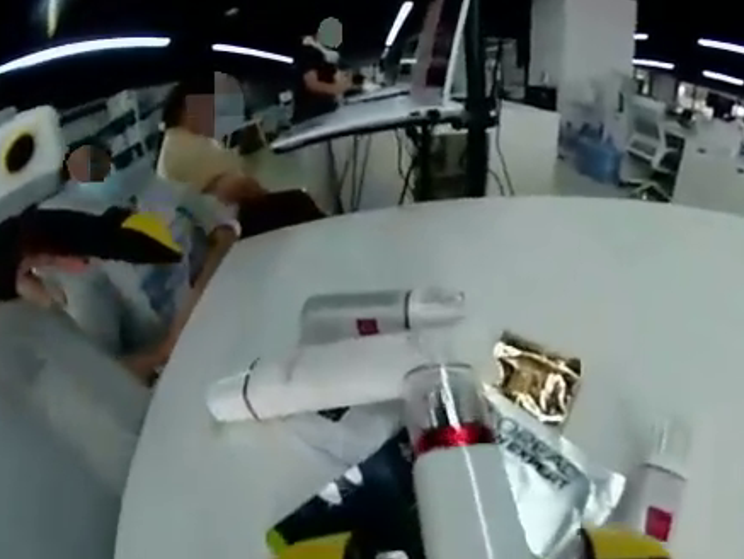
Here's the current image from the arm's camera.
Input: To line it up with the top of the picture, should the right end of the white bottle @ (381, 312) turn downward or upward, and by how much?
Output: turn it 6 deg downward
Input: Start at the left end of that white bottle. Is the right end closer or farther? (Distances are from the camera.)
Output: closer
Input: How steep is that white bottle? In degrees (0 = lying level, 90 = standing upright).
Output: 3 deg
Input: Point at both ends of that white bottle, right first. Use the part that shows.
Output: (464, 305) and (298, 322)
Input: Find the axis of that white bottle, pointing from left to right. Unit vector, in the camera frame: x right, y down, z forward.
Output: (0.96, -0.10, -0.24)
